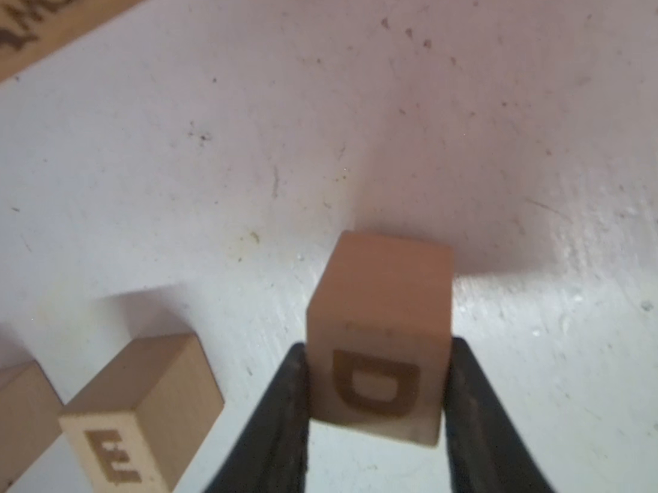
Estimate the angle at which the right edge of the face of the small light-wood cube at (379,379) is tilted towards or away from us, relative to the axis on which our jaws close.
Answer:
towards us by 6 degrees
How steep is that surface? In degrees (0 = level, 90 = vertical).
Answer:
5 degrees
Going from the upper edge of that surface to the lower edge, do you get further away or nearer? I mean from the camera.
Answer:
further away
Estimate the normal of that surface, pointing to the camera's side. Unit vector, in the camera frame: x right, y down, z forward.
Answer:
[-0.24, 0.49, -0.84]
